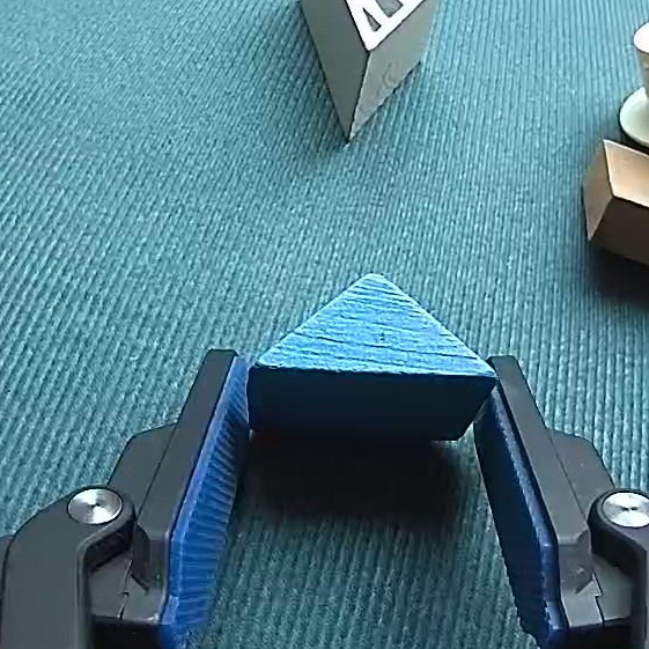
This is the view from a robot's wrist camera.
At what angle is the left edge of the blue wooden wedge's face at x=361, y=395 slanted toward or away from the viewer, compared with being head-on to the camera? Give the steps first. Normal (right, down, forward): [-0.05, 0.75, -0.66]
Result: away by 1 degree
